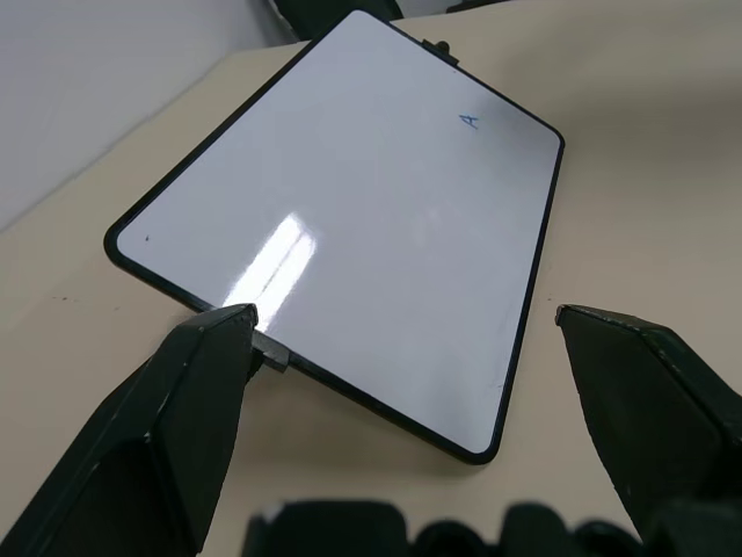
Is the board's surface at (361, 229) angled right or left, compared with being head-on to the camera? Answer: right
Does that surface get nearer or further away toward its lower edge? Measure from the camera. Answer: nearer
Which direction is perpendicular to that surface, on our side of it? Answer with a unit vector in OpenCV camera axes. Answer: (0.35, -0.47, -0.81)
